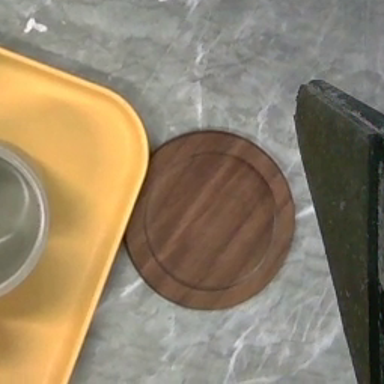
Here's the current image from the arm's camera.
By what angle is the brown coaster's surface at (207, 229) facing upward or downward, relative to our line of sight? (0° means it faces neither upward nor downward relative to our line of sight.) Downward by 15 deg.
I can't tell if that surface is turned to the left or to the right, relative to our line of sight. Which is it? To the right.
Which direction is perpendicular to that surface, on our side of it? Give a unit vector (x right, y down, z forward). (0.19, 0.20, -0.96)
